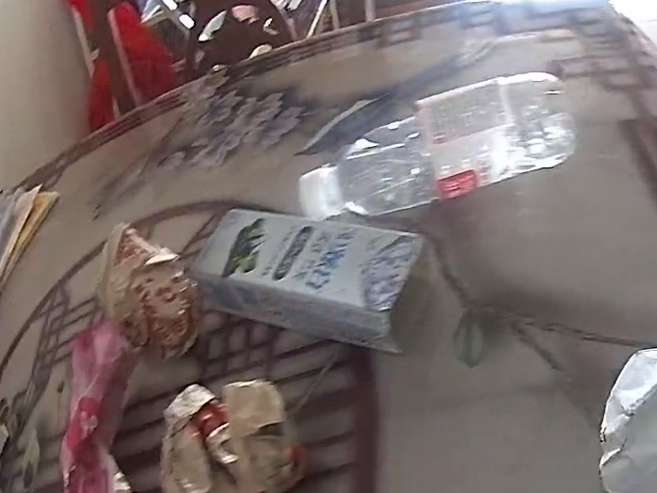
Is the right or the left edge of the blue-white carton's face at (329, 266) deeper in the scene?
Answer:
the left edge
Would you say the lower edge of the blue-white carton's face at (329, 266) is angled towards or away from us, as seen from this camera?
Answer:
towards us
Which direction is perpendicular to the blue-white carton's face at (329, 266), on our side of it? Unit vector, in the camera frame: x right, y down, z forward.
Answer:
x=-0.35, y=-0.65, z=-0.67
